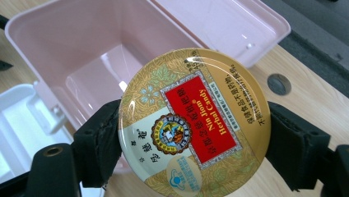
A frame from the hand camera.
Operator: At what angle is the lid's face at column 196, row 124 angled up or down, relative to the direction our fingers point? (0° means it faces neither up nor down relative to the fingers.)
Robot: 22 degrees up
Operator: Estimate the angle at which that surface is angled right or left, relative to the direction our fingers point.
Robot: 3 degrees right
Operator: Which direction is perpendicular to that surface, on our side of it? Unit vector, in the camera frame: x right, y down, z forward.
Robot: x=0.05, y=-0.08, z=-1.00
